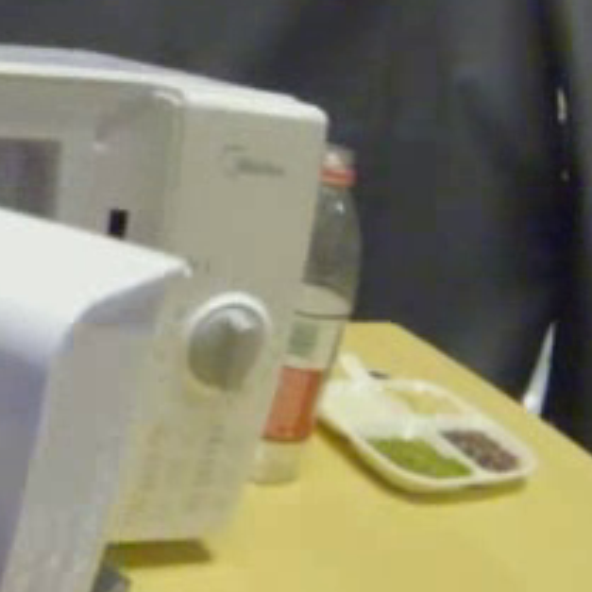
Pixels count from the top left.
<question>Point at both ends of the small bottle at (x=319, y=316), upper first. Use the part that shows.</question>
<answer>(x=348, y=147) and (x=271, y=483)</answer>
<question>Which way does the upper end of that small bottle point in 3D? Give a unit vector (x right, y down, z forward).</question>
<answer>[0.21, -0.95, -0.22]</answer>
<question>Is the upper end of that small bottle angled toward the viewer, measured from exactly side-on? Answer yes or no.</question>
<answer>Yes.</answer>
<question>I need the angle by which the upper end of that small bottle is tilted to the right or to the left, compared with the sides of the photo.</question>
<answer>13 deg to the right.</answer>
